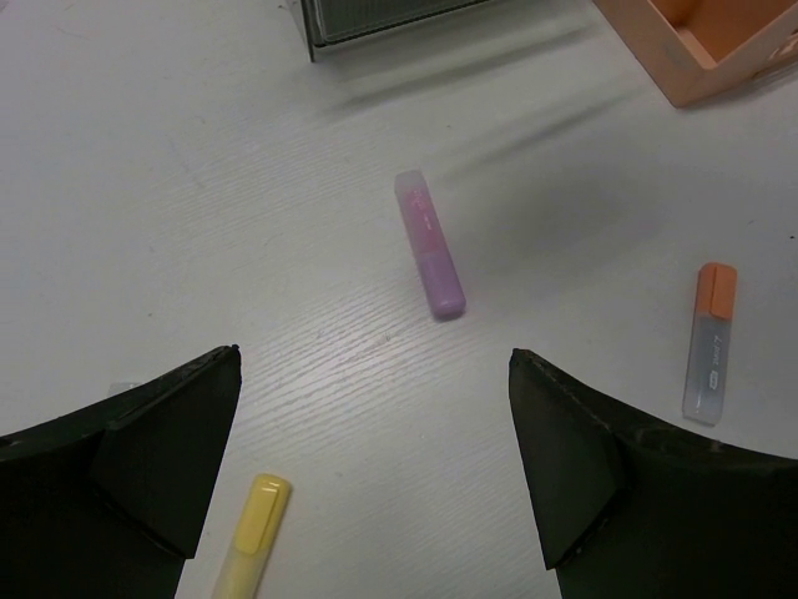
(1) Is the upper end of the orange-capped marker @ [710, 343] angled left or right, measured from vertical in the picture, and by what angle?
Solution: Right by 7°
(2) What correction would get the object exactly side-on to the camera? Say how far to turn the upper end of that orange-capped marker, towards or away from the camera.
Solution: Turn it towards the camera by 17°
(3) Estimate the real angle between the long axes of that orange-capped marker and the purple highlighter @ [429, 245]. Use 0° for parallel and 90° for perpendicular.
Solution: 31°
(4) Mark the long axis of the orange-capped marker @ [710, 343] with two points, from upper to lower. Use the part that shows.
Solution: [720, 263] and [700, 422]
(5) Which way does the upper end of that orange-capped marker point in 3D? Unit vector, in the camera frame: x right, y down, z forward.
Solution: [0.27, -0.93, 0.25]
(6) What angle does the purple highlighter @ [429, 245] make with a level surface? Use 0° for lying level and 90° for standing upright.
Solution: 3°
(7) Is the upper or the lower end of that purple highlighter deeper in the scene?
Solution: Upper
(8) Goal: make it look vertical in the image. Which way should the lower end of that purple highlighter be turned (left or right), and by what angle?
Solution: Turn it left by 17°
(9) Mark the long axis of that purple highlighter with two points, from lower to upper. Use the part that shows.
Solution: [451, 318] and [405, 171]
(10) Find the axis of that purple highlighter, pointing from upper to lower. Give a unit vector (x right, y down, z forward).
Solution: [0.25, 0.90, -0.35]
